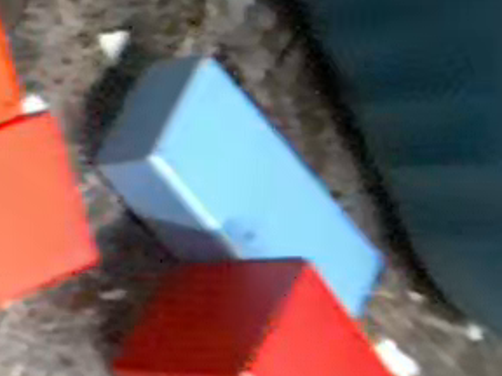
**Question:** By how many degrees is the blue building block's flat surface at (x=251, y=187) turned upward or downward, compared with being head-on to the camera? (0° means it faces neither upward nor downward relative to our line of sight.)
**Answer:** Upward by 9 degrees.

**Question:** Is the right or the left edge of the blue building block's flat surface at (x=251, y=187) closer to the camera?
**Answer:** The left edge.

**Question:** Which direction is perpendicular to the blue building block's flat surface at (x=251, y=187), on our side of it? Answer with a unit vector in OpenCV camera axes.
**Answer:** x=0.78, y=-0.10, z=-0.62

